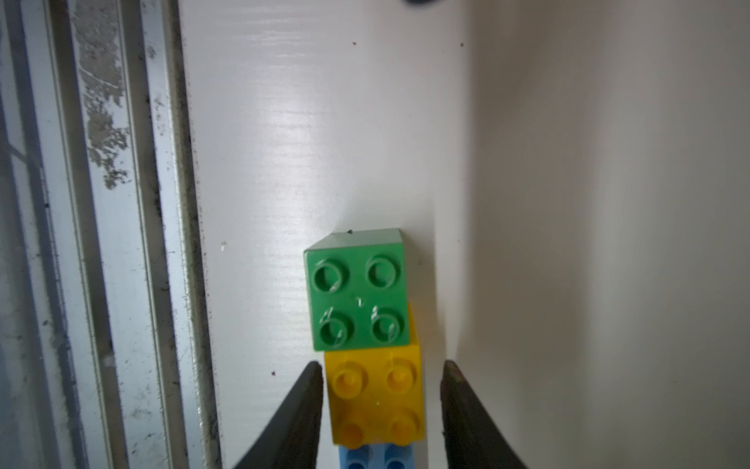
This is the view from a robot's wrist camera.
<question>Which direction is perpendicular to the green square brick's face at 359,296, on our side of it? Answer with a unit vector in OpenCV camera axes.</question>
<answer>x=0.02, y=0.10, z=-0.99</answer>
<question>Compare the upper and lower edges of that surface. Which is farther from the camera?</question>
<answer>Lower</answer>
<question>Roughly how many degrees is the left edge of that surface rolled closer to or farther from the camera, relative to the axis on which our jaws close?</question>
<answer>3 deg closer</answer>
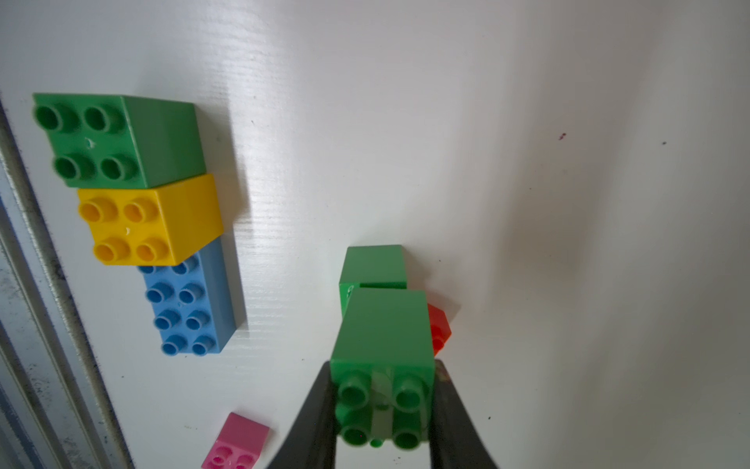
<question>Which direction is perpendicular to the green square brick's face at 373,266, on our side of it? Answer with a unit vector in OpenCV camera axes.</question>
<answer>x=0.01, y=-0.88, z=-0.48</answer>
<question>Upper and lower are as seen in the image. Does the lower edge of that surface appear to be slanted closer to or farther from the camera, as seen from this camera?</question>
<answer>Closer</answer>
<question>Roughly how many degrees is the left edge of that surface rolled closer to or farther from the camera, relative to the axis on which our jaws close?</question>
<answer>1 deg closer</answer>
